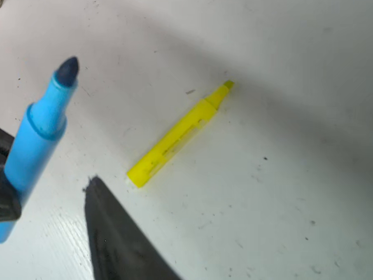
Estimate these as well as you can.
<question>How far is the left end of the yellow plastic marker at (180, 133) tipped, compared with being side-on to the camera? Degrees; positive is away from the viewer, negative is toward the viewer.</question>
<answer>-3</answer>
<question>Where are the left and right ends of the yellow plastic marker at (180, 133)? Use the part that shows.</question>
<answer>(132, 181) and (232, 81)</answer>
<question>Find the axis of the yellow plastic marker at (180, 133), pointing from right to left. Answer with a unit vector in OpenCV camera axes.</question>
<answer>(-0.69, 0.72, -0.04)</answer>
